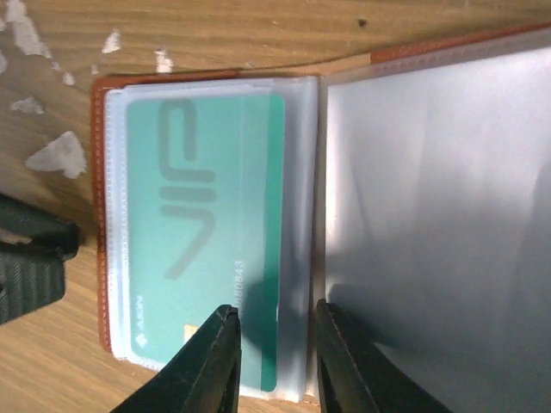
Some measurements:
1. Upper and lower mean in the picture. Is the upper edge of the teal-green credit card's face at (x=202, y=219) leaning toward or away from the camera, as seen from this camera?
toward
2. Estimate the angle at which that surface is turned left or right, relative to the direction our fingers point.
21 degrees left
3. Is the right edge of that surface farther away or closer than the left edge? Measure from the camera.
closer
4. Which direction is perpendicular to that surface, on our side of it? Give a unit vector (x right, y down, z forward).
[-0.35, 0.11, -0.93]
